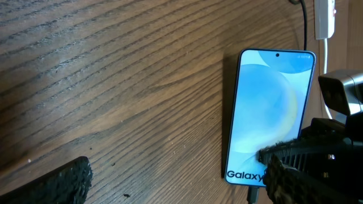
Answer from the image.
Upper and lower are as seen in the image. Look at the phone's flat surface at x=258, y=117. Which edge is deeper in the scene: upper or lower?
The lower edge
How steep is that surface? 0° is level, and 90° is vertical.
44°
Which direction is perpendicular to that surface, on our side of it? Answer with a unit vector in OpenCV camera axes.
x=-0.05, y=0.24, z=-0.97
